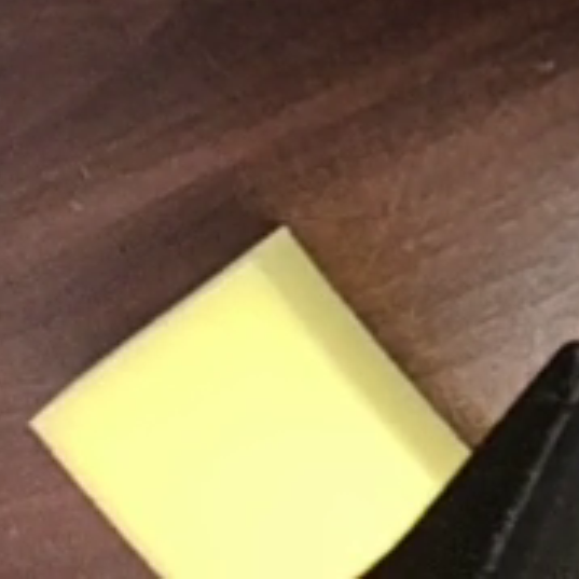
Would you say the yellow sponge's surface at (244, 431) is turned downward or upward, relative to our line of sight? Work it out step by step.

Normal (right, down, forward): (-0.24, 0.24, -0.94)
Result: downward

